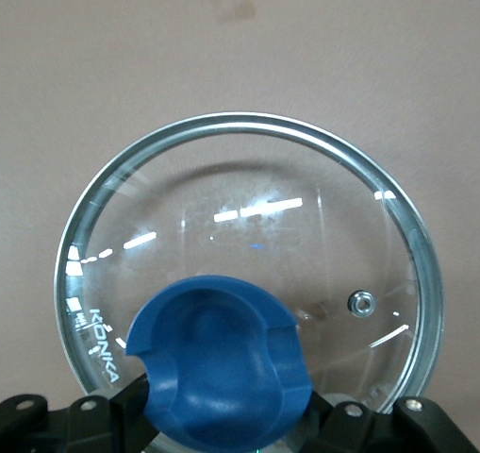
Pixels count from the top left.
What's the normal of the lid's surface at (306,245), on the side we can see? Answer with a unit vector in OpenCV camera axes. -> [-0.04, -0.04, -1.00]
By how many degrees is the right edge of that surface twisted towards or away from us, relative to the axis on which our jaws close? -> towards by 1 degree
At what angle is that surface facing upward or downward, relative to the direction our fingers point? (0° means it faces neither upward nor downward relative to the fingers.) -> up by 7 degrees
